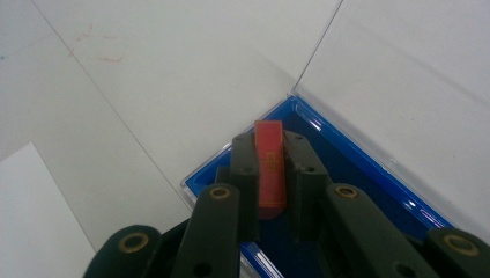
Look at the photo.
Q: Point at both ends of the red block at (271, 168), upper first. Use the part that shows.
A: (267, 120) and (275, 218)
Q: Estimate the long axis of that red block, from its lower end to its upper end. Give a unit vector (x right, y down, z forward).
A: (-0.03, -0.87, 0.49)
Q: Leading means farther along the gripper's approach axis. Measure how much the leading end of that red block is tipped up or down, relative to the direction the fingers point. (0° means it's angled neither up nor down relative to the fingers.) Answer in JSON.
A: {"direction": "up", "degrees": 43}
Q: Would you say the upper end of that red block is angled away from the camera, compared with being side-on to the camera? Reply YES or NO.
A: YES
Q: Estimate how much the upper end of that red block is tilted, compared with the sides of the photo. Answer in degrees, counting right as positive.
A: -5
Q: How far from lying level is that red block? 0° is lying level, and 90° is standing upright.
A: 4°
